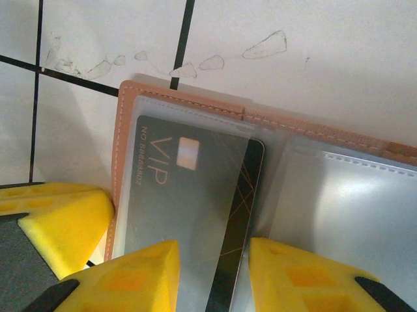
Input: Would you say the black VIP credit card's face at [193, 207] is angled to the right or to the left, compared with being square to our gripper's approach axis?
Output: left
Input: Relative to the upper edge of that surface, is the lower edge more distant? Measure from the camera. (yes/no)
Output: yes
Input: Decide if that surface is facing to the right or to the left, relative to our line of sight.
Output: left
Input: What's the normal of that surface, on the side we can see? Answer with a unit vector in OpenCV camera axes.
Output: (-0.51, 0.12, -0.85)
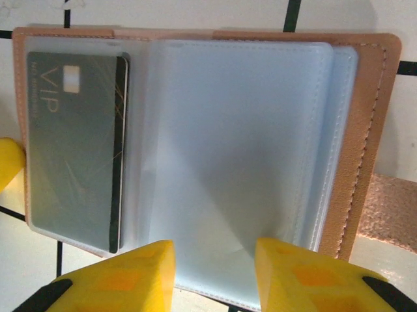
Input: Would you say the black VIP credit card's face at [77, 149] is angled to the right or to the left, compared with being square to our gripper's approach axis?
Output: left
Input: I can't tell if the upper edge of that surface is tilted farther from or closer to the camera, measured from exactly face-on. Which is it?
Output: closer
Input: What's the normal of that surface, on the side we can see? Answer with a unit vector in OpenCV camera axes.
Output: (-0.37, 0.13, -0.92)
